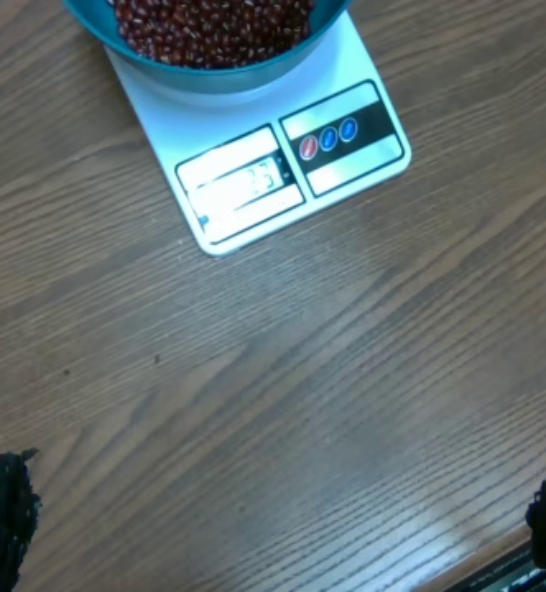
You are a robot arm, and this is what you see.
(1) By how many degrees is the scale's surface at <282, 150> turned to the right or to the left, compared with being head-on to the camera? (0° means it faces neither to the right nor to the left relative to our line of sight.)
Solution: Right by 4°
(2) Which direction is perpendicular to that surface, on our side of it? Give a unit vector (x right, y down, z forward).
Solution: (0.05, 0.02, -1.00)
